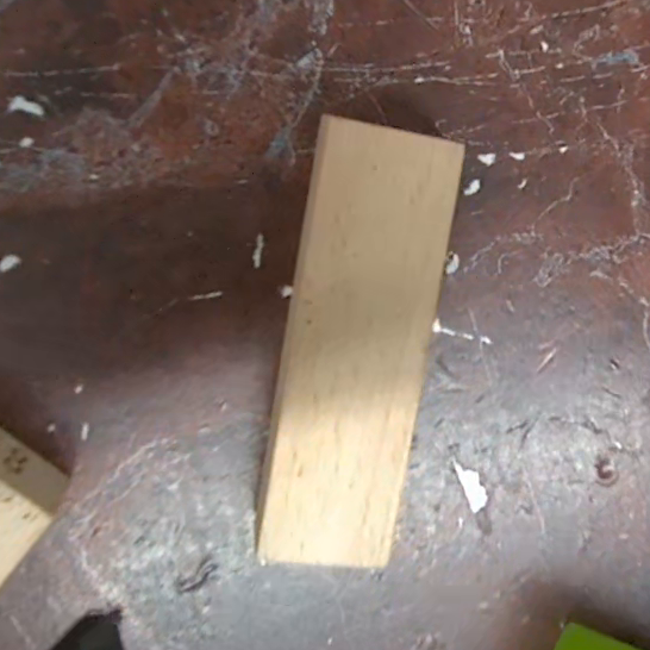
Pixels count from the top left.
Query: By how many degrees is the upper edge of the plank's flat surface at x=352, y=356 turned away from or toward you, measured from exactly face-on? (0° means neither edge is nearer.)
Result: 18 deg toward me
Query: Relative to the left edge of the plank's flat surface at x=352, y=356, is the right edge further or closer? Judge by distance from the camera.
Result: Further
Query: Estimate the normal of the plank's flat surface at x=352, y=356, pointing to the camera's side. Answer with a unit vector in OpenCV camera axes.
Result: [0.10, 0.27, -0.96]
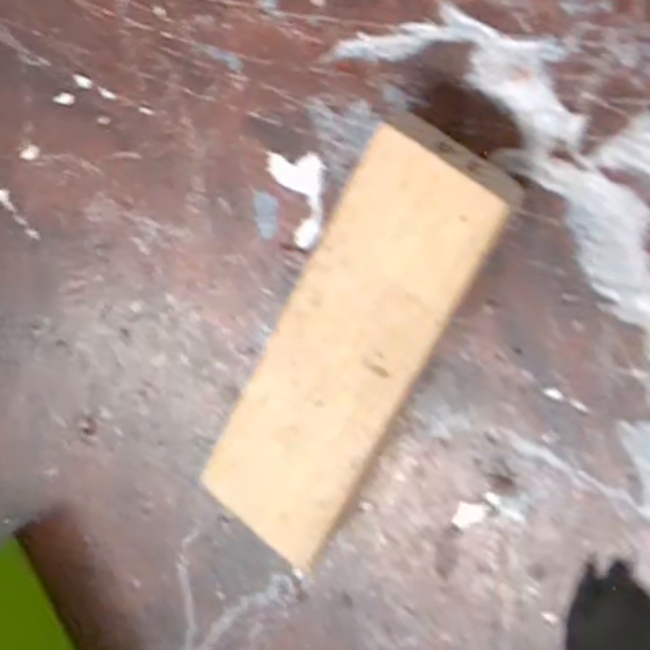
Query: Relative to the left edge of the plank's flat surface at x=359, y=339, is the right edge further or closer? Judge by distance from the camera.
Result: Closer
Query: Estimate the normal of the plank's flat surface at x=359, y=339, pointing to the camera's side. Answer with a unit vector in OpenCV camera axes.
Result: [-0.37, 0.28, -0.89]
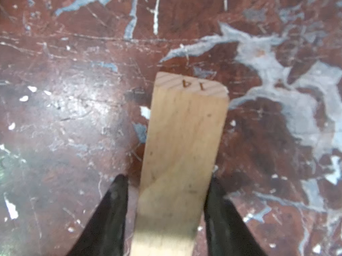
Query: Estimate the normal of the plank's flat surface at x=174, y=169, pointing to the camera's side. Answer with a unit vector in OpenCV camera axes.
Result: [-0.06, 0.50, -0.86]
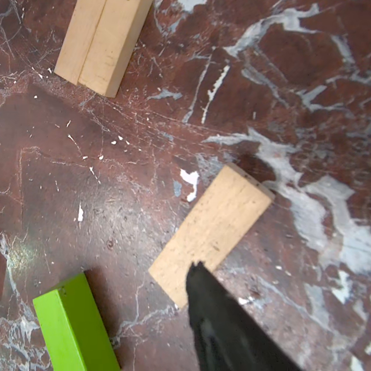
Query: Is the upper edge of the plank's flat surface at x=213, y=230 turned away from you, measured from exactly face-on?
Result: No
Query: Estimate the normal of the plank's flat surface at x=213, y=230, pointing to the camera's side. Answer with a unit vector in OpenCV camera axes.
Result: [-0.34, 0.16, -0.93]
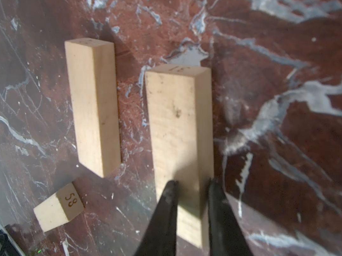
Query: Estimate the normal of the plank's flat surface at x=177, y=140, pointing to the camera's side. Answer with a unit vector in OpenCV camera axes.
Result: [-0.58, 0.41, -0.71]
